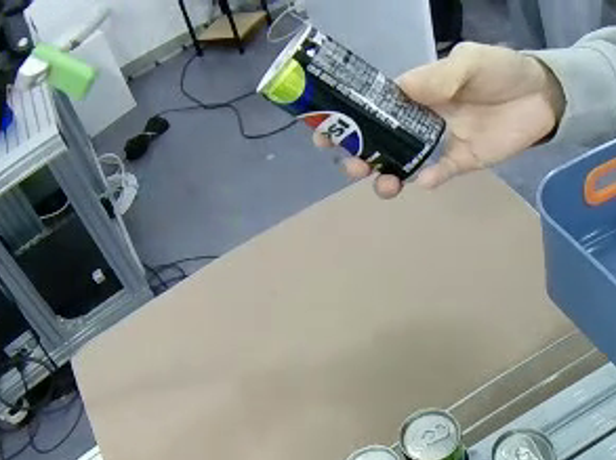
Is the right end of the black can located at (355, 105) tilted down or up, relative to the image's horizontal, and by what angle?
38 degrees down
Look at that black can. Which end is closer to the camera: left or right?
left
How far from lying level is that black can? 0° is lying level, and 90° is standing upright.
54 degrees
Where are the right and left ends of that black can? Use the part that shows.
(425, 160) and (283, 51)
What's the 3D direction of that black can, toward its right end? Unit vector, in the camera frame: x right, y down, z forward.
x=0.78, y=0.52, z=0.36
